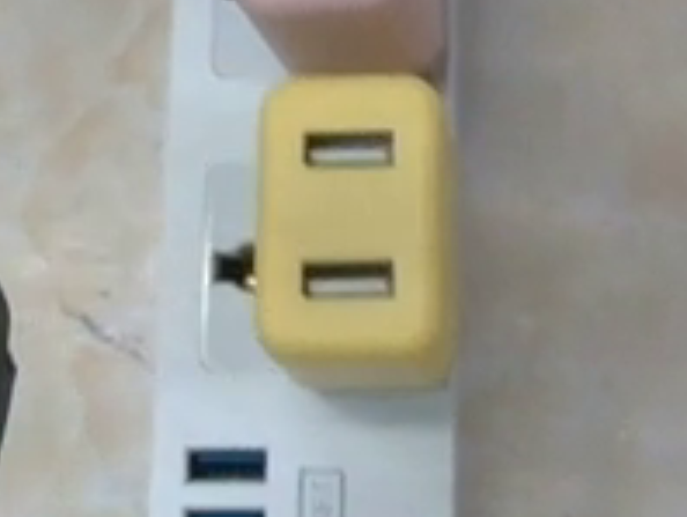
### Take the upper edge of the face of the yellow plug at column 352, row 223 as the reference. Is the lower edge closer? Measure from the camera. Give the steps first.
Normal (right, down, forward): (-0.11, -0.16, -0.98)
Result: Yes

